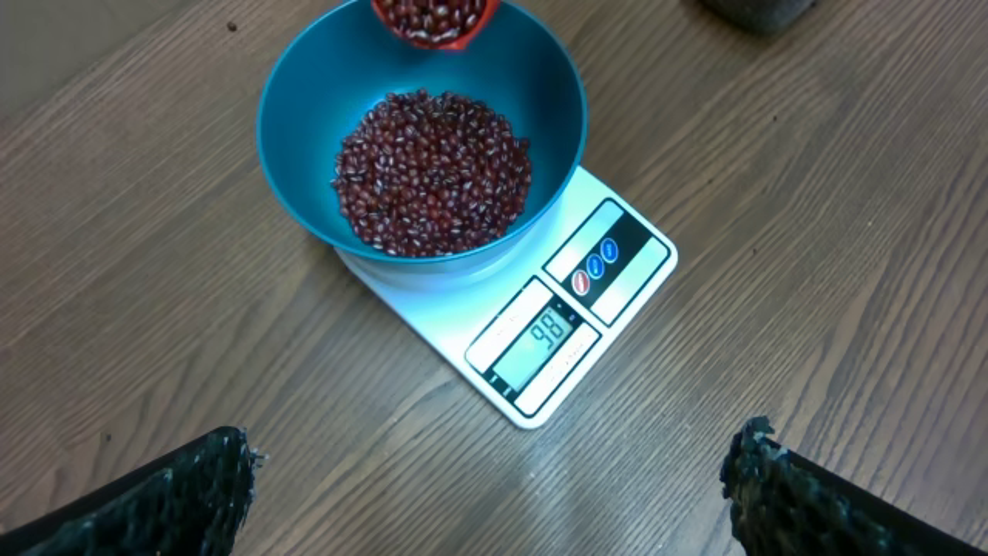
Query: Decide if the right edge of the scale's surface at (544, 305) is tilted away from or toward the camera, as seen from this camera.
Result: away from the camera
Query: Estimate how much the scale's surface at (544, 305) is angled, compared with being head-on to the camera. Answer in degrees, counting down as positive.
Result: -11
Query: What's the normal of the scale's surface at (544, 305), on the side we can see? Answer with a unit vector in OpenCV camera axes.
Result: [0.07, -0.25, -0.97]
